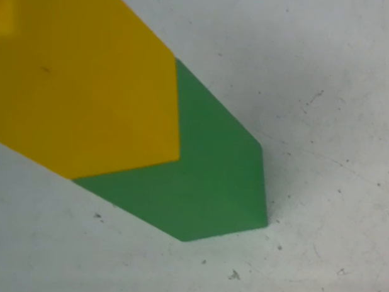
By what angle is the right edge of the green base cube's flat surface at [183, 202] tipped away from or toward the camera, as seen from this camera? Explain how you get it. Normal (right, down, forward): x=-0.03, y=0.84, z=-0.54
Result: 1° toward
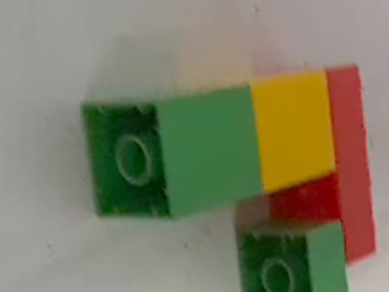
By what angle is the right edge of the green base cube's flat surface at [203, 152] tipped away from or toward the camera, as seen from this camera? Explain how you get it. Normal (right, down, forward): x=0.73, y=-0.01, z=-0.69
Result: 47° away
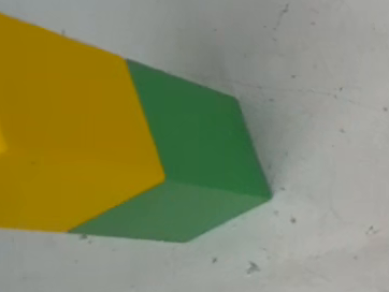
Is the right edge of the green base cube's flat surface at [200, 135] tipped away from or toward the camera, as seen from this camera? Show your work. Normal (right, down, forward): x=0.72, y=-0.44, z=-0.54
Result: away
